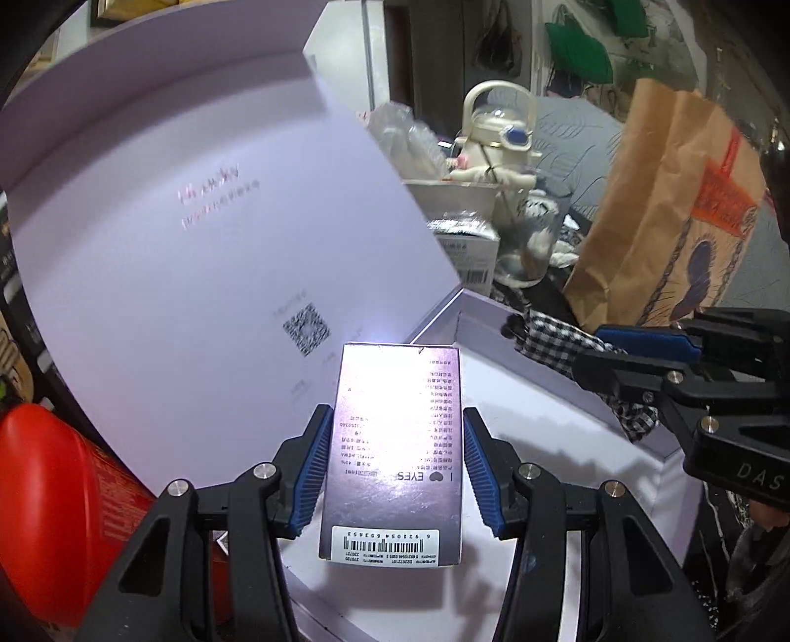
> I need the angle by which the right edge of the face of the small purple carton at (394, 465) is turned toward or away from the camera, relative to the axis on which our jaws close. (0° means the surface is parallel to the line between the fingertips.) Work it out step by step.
Normal (right, down, forward): x=0.02, y=-0.56, z=-0.83
Line between the fingertips: x=1.00, y=0.01, z=0.02
Result: 0°.
